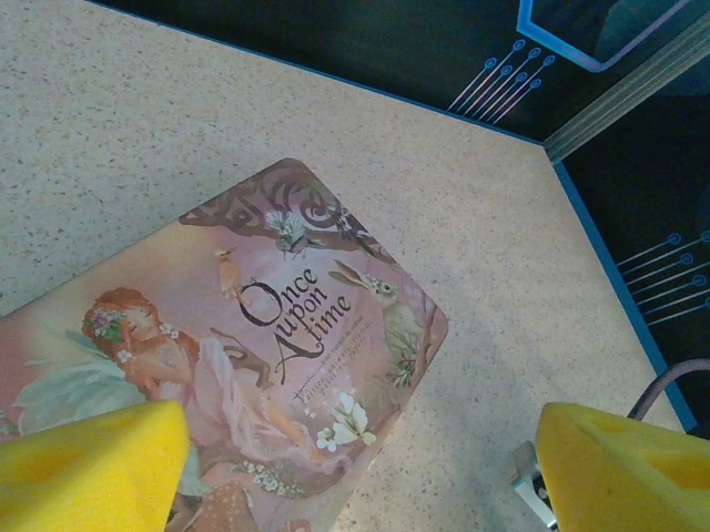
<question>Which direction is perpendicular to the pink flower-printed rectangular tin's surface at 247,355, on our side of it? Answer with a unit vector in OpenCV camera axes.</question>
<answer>[0.51, -0.45, -0.73]</answer>
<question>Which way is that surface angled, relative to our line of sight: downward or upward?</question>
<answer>upward</answer>
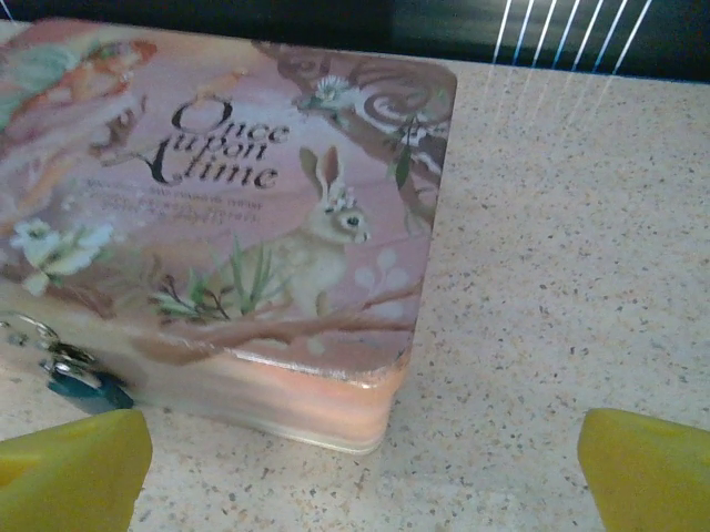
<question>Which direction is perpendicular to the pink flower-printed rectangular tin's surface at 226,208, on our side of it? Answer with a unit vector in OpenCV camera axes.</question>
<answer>[-0.01, -0.61, -0.79]</answer>
